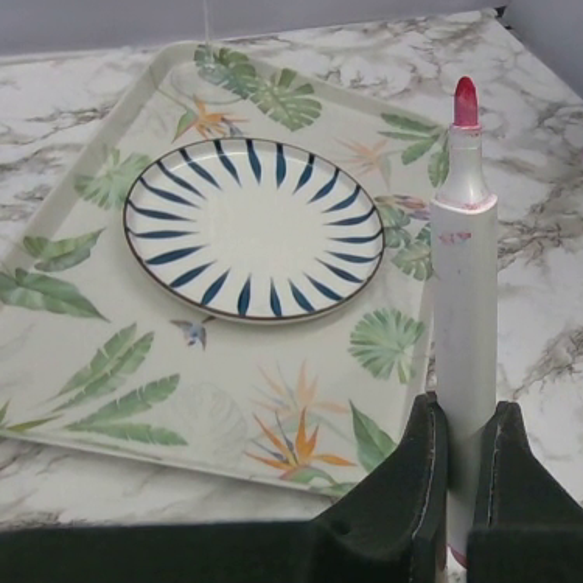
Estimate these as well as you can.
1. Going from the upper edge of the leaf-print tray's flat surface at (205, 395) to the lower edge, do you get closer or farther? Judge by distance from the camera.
closer
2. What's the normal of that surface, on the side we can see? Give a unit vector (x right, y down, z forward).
x=0.09, y=-0.61, z=-0.79
